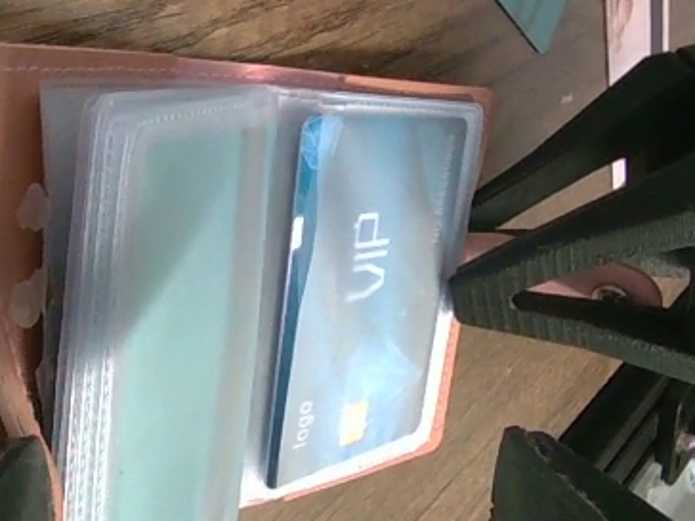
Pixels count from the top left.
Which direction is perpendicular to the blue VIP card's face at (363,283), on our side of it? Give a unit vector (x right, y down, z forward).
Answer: [0.72, 0.28, -0.63]
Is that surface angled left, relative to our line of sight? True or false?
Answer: false
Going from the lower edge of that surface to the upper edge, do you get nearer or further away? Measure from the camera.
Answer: nearer
